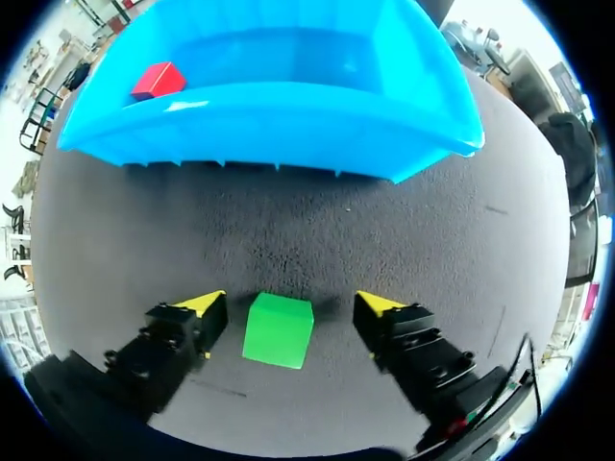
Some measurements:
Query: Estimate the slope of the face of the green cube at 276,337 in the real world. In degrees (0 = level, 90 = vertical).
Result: 4 degrees
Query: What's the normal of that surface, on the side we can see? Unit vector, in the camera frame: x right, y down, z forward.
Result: (0.09, -0.05, -0.99)
